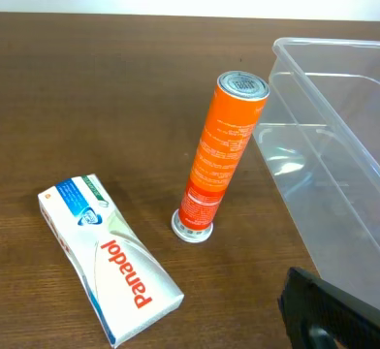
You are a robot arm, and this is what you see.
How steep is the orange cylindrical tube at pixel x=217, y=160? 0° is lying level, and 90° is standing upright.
89 degrees
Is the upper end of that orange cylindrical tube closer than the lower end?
yes
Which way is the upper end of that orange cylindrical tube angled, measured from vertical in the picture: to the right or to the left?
to the right
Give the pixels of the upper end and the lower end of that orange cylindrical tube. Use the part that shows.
x=250, y=73 and x=185, y=240
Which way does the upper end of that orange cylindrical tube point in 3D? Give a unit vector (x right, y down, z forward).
[0.20, -0.66, -0.73]
